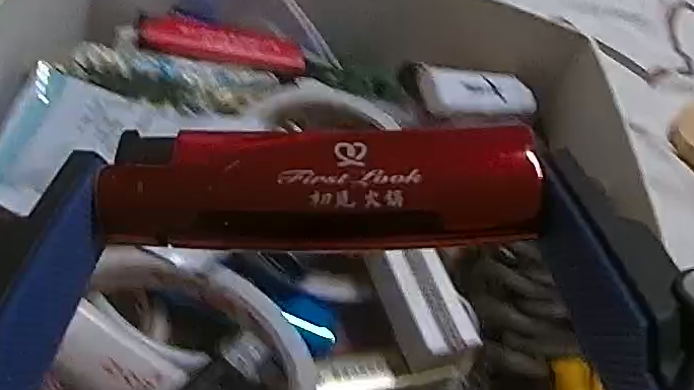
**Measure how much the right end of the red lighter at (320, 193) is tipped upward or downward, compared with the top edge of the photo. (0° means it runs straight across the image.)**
1 degree upward

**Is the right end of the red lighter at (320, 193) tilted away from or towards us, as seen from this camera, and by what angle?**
0 degrees

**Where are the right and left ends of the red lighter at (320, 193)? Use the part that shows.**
(543, 181) and (96, 187)

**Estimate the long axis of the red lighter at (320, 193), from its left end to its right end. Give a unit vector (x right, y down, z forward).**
x=1.00, y=-0.02, z=0.04

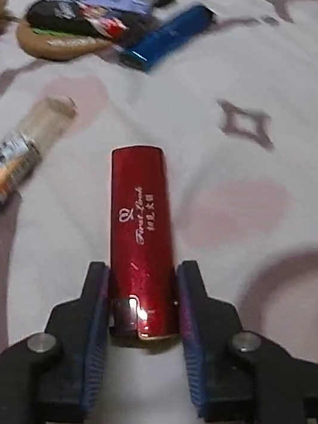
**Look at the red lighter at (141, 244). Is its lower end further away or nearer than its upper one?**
Nearer

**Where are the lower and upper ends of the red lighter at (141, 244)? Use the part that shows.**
(145, 342) and (137, 145)

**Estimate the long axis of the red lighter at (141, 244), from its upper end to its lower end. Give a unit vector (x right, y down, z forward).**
x=0.06, y=0.87, z=-0.49

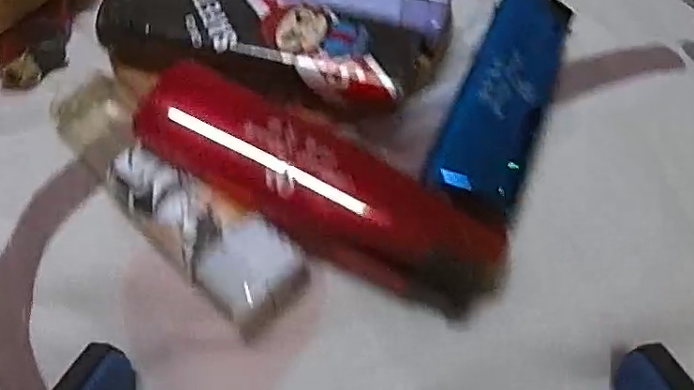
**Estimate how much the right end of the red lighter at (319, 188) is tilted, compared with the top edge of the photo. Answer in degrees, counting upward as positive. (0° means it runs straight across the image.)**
-31

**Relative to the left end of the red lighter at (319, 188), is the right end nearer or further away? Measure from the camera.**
Nearer

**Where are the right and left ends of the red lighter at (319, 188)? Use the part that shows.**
(489, 289) and (150, 86)

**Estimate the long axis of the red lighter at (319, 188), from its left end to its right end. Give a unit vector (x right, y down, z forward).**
x=0.86, y=0.51, z=-0.10

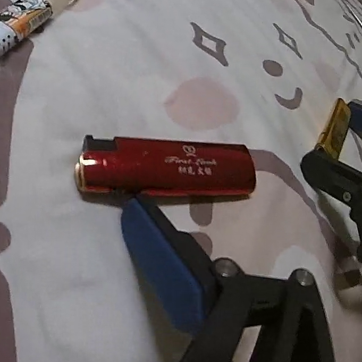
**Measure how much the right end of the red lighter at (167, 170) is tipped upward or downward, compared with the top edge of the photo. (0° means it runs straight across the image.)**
5 degrees downward

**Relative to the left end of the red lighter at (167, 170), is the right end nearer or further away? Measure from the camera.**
Further away

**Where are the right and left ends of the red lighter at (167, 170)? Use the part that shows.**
(256, 176) and (75, 161)

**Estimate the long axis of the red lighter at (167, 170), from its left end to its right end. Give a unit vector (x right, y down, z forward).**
x=0.87, y=0.08, z=0.49

